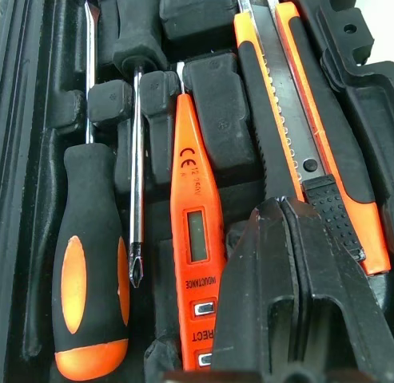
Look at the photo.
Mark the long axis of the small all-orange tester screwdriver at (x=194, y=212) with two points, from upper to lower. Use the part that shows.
(x=184, y=62) and (x=205, y=369)
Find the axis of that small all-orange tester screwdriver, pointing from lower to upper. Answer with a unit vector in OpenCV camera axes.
x=-0.06, y=-0.92, z=0.39
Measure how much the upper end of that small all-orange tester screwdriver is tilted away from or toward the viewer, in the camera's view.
24 deg away from the viewer
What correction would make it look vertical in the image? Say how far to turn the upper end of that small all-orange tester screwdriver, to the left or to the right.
turn it 4 deg to the right
